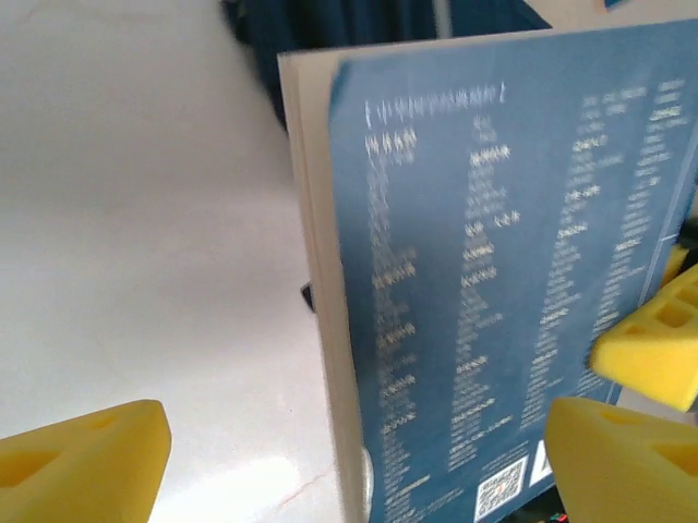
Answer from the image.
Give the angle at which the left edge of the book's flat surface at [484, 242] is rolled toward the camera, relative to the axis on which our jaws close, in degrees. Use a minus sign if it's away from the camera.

27

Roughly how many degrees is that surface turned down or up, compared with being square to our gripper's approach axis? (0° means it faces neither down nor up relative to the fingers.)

Down by 1 deg.

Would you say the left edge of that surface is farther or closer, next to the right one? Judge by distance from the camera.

Closer.

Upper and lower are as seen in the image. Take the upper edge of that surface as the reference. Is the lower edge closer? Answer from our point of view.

Nope.

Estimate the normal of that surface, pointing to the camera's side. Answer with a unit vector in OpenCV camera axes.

x=0.45, y=0.39, z=-0.80

